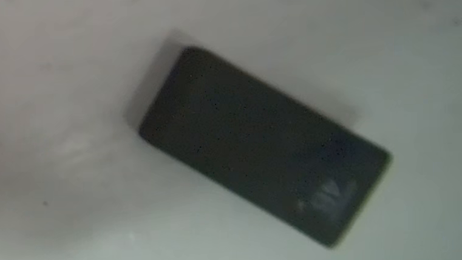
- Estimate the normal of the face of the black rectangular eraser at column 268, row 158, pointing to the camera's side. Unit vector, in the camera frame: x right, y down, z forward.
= [0.53, 0.28, -0.80]
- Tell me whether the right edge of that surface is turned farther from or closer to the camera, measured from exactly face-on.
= farther
